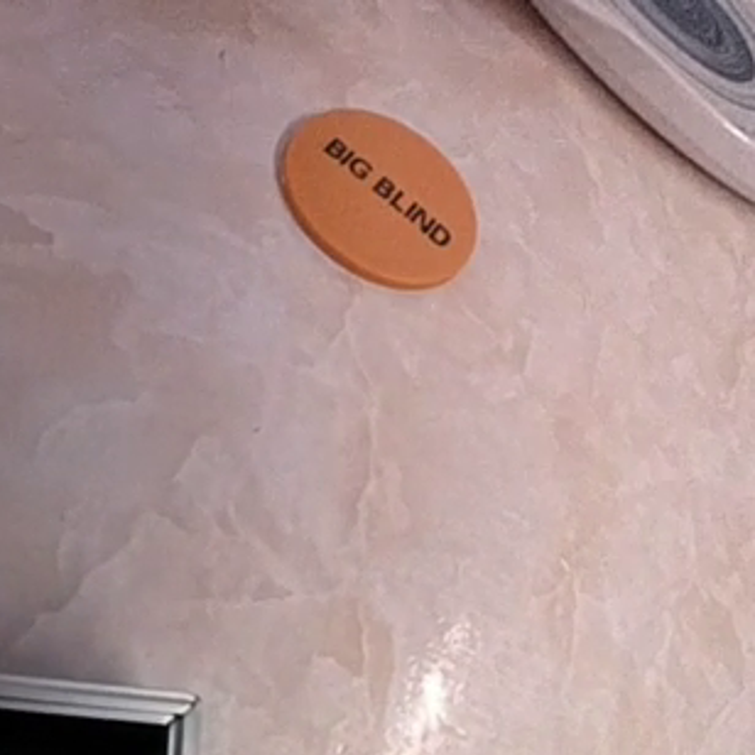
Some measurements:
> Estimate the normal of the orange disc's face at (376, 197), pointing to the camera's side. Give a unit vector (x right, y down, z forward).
[0.43, -0.39, -0.82]
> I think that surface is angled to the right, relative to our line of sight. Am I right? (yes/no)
yes
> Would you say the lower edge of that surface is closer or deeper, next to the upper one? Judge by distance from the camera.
closer
